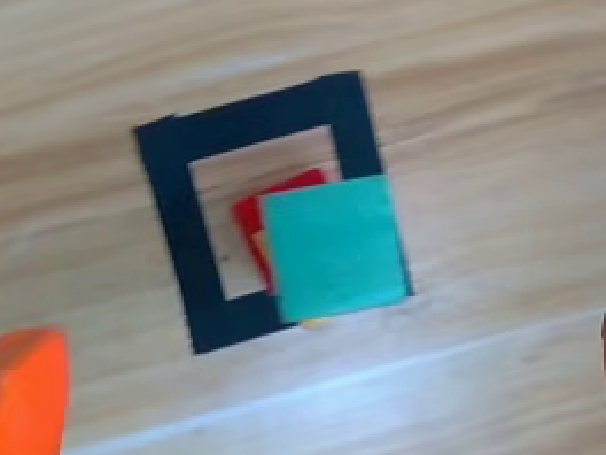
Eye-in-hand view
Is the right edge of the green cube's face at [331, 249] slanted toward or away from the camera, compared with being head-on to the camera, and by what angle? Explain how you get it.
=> Normal (right, down, forward): x=-0.06, y=0.14, z=-0.99
Result: 2 degrees toward
